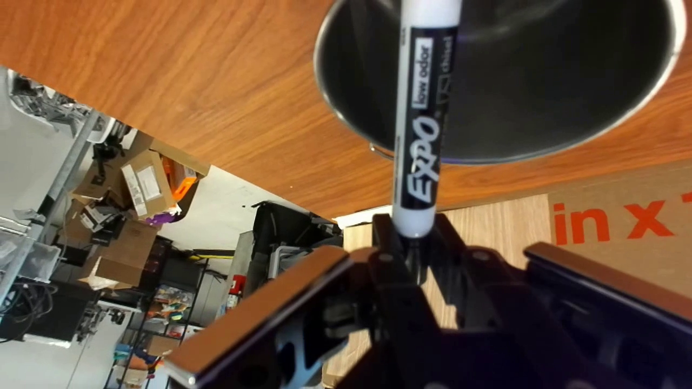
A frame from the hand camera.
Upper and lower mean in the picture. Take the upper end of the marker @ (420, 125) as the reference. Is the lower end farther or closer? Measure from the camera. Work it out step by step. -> Ends: lower (411, 237); upper (430, 0)
Axis, upper to lower (right, down, forward): [0.03, 0.83, 0.55]
Result: Farther
